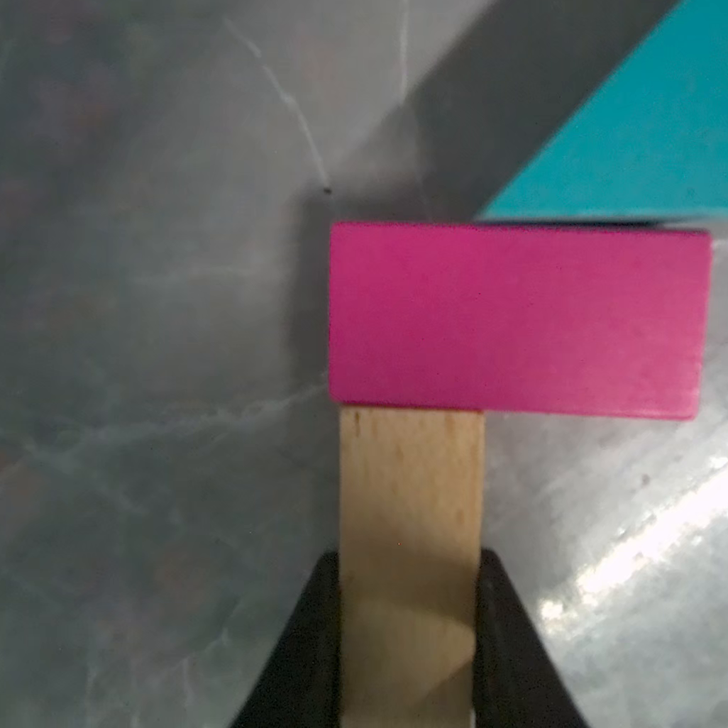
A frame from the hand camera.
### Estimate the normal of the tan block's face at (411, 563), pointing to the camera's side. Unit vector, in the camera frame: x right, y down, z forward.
(-0.14, 0.19, -0.97)

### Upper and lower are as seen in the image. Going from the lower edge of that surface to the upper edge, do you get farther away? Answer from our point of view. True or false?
false

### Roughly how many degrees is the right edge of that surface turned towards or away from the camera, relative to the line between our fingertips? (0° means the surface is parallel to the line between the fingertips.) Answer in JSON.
{"direction": "towards", "degrees": 2}

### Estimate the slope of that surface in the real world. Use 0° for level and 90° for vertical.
4°

